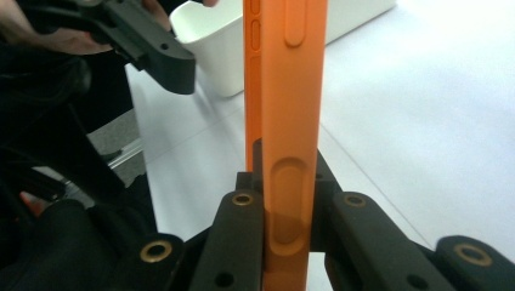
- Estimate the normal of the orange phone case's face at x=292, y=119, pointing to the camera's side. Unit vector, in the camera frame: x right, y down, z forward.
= x=0.01, y=0.36, z=-0.93
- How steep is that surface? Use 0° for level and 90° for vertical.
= 58 degrees.
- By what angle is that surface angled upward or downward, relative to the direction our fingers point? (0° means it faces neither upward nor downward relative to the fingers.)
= Downward by 3 degrees.
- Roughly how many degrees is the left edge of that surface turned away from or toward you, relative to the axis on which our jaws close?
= 0 degrees.
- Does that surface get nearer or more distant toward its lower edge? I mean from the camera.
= More distant.
